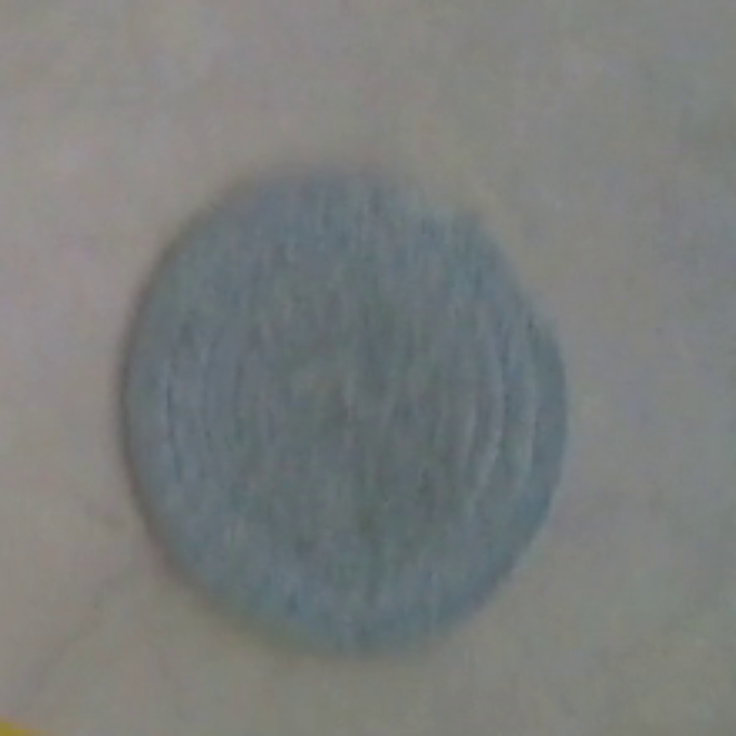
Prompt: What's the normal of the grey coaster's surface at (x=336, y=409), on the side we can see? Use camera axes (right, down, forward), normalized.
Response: x=0.57, y=-0.01, z=-0.82

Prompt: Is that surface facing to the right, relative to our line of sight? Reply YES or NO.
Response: YES

